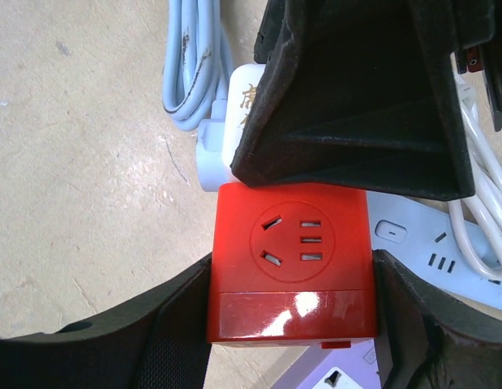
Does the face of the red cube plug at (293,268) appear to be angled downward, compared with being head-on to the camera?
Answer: Nope.
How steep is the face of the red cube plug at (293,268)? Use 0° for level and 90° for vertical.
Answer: 27°.
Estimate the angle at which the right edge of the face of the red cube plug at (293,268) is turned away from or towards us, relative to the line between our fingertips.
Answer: 1° away from us.
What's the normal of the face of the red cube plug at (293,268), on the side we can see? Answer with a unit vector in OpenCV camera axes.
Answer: (-0.15, -0.37, -0.92)
